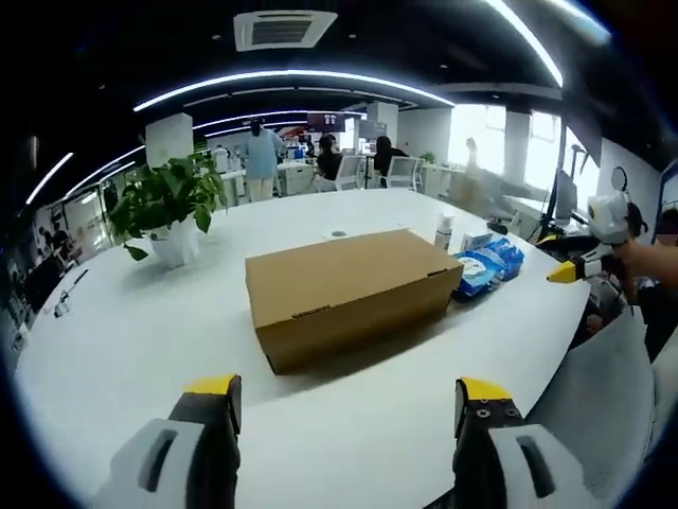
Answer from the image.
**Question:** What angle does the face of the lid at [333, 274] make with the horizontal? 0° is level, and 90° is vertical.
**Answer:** 1°

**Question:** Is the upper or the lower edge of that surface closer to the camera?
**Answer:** the lower edge

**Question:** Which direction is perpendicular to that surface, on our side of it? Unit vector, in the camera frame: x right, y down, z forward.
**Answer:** x=-0.02, y=-0.89, z=-0.47

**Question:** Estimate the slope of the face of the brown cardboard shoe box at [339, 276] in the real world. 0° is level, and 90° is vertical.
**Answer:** 1°

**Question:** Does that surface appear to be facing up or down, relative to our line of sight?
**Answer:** up

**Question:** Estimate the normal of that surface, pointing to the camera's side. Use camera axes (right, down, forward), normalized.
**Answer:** x=-0.02, y=-0.88, z=-0.47

